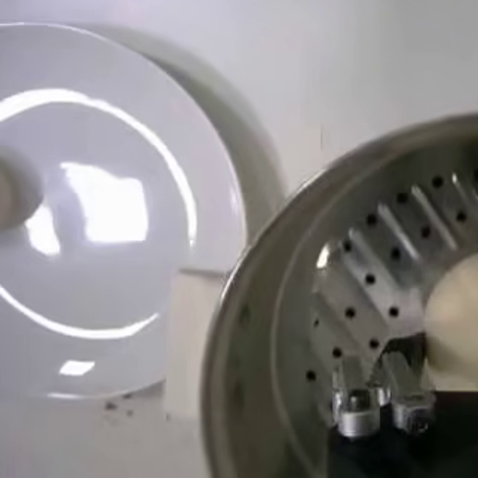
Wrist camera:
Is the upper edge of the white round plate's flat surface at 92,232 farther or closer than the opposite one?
Closer
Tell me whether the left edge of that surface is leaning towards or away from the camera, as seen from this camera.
Away
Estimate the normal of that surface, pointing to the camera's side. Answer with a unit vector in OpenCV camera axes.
(-0.44, 0.16, -0.88)
